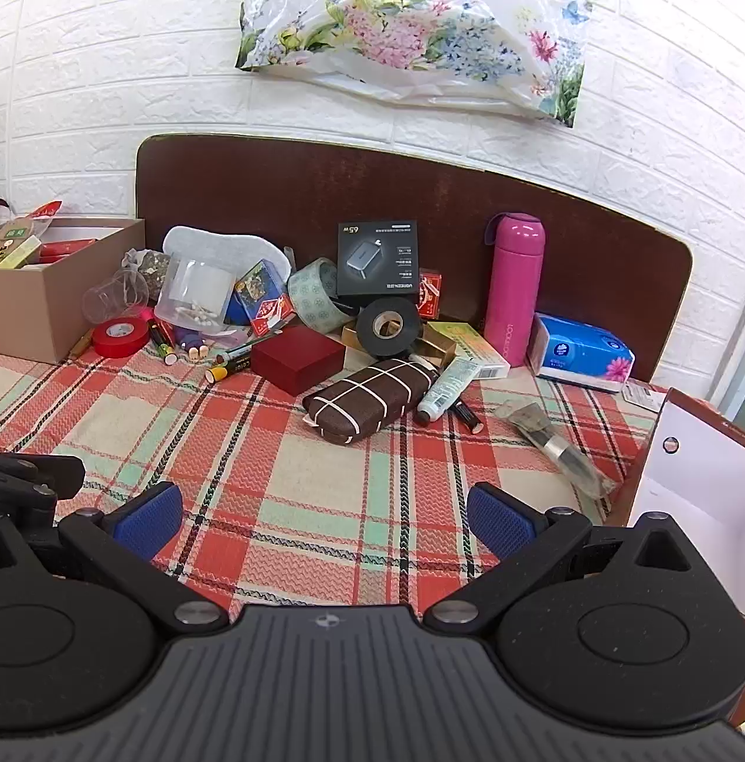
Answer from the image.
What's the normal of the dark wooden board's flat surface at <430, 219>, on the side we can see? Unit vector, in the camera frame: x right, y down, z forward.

x=-0.09, y=0.47, z=-0.88

